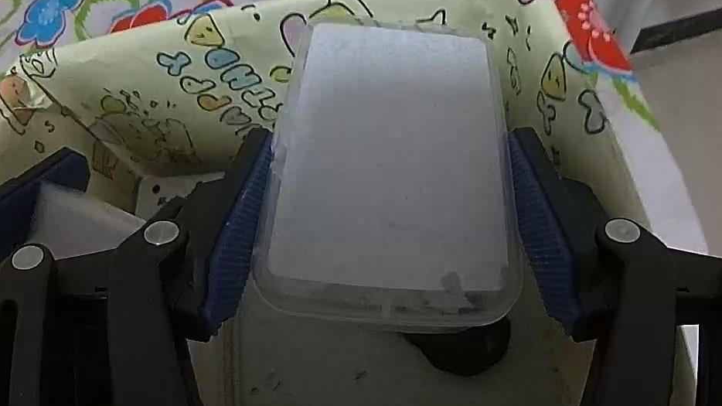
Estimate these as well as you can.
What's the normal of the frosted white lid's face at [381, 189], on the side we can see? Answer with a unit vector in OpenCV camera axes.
[-0.01, -0.39, -0.92]
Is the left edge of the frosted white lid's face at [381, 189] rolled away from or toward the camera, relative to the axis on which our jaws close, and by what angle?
Toward the camera by 2°
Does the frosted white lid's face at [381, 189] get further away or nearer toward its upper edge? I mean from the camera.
Further away
